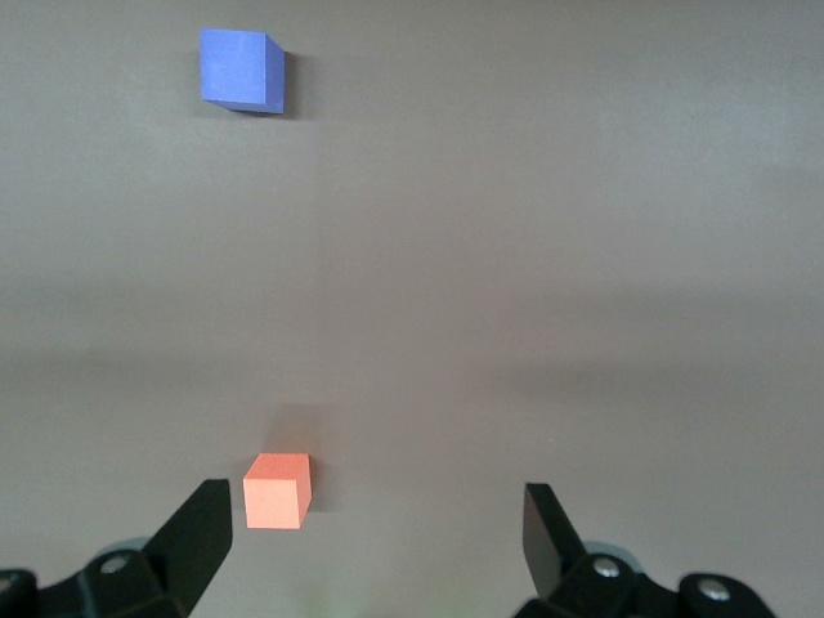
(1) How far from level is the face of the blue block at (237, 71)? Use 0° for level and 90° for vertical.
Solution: 1 deg
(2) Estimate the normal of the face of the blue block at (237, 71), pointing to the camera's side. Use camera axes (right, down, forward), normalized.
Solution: [-0.01, 0.24, -0.97]
